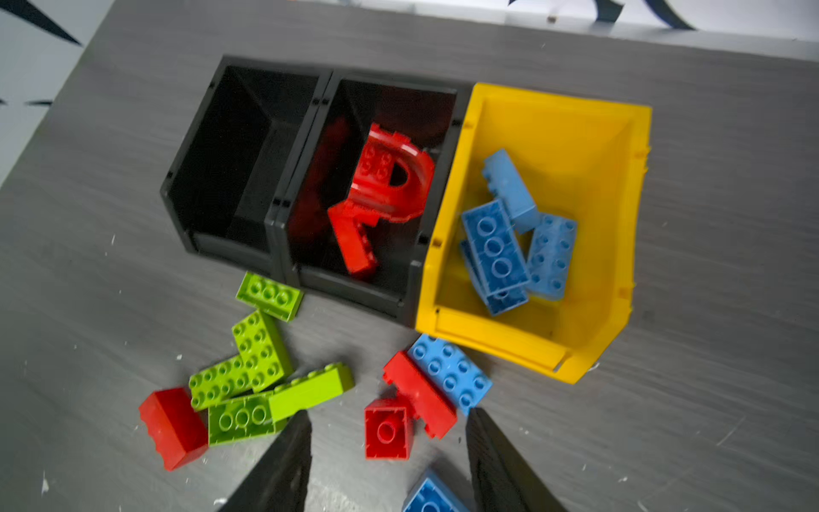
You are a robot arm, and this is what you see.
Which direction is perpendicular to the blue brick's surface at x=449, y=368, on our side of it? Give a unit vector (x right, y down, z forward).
[-0.13, -0.25, -0.96]

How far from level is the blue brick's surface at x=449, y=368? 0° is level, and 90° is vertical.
1°.

